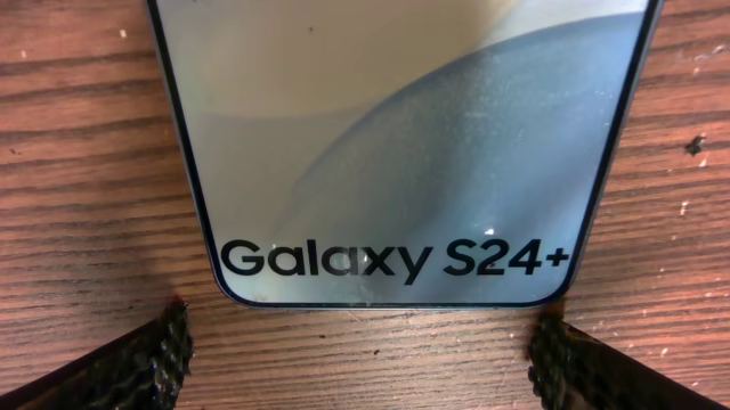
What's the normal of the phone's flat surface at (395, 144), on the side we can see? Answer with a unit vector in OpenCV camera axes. x=-0.02, y=0.47, z=-0.89
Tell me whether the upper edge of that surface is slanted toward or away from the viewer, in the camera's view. toward
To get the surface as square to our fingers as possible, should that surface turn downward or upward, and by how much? turn it up by 2°
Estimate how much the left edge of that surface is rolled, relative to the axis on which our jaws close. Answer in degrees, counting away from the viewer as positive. 1
